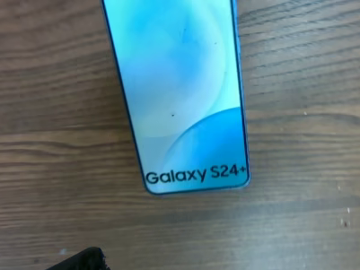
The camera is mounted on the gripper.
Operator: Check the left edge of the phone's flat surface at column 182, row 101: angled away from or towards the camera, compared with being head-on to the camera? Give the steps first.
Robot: Normal (right, down, forward): (-0.17, 0.27, -0.95)
Result: Away from the camera.
